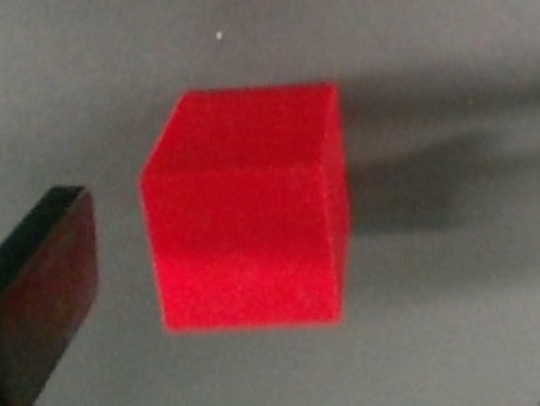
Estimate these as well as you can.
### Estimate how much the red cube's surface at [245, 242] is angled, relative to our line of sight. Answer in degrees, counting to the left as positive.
9

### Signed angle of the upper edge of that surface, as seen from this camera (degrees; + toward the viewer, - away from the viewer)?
32

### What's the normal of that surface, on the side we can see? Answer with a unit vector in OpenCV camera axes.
x=-0.11, y=0.49, z=-0.86

